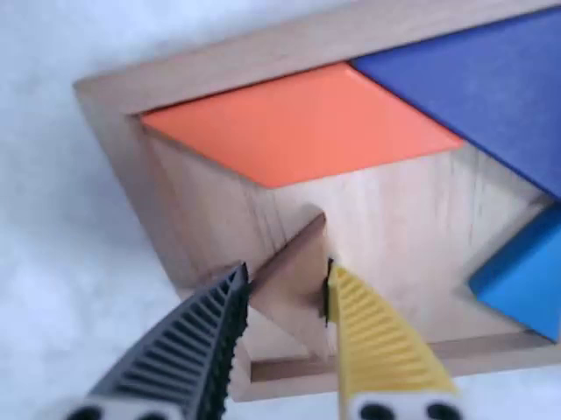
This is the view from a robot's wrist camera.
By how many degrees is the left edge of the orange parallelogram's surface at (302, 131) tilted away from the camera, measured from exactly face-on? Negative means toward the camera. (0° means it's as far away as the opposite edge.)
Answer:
0
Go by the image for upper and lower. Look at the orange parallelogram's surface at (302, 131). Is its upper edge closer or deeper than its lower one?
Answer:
closer
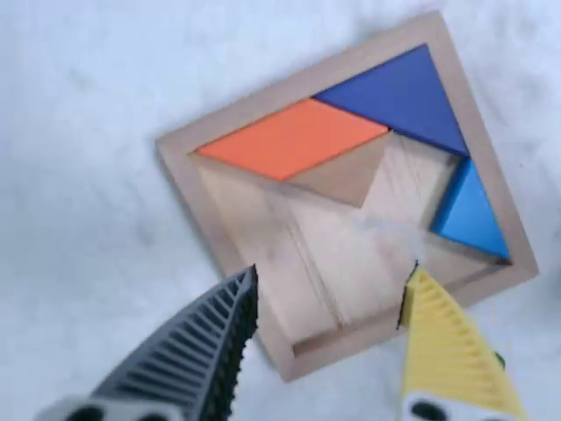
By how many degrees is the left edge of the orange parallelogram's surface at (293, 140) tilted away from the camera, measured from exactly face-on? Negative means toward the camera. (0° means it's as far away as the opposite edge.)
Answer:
-2
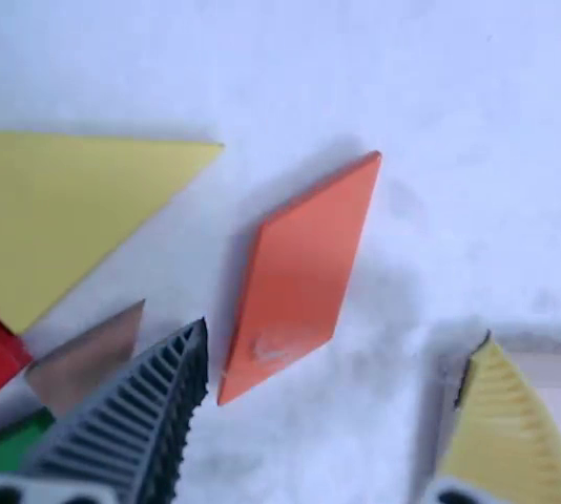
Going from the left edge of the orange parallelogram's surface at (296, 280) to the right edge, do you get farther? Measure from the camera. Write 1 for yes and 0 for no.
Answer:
1
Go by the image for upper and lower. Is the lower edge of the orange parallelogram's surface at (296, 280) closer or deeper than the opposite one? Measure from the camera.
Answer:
deeper
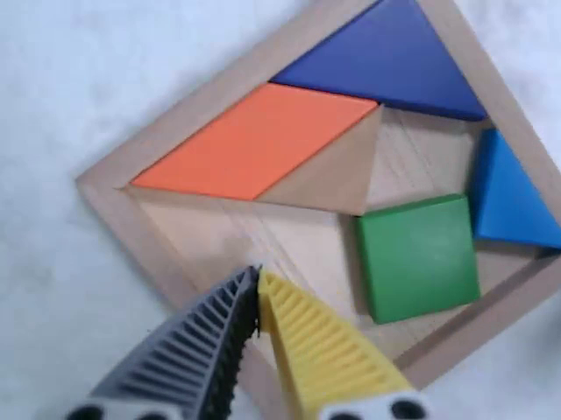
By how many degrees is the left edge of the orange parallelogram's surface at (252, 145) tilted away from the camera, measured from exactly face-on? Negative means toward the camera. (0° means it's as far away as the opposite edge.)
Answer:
-1
